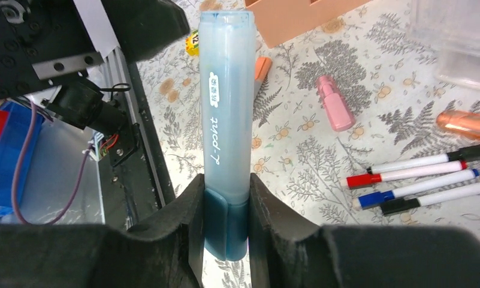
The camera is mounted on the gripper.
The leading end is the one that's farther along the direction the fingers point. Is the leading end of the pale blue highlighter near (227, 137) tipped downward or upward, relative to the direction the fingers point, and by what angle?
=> up by 62 degrees
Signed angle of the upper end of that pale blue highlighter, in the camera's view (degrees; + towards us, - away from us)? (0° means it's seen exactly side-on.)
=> 25
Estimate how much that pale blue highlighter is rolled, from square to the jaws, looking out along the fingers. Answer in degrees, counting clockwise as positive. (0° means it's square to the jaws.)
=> 0
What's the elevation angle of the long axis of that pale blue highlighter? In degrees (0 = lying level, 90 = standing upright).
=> 41 degrees
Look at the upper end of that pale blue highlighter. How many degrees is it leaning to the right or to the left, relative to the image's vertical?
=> left by 1 degree
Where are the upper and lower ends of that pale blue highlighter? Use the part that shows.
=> (225, 10) and (228, 260)
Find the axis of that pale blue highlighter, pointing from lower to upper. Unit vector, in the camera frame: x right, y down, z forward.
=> (0.01, -0.93, -0.37)
